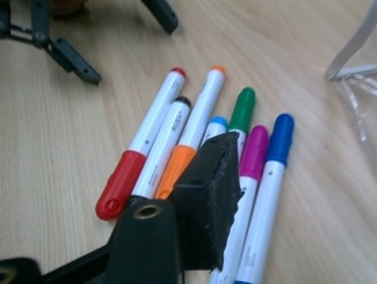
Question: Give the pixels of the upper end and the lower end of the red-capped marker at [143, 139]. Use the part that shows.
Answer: [179, 67] and [103, 219]

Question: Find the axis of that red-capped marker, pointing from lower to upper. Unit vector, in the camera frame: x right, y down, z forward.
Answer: [0.31, -0.83, 0.47]

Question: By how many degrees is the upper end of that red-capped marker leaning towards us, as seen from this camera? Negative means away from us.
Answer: -27

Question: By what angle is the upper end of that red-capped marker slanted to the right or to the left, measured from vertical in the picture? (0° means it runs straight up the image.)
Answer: Right by 26 degrees.

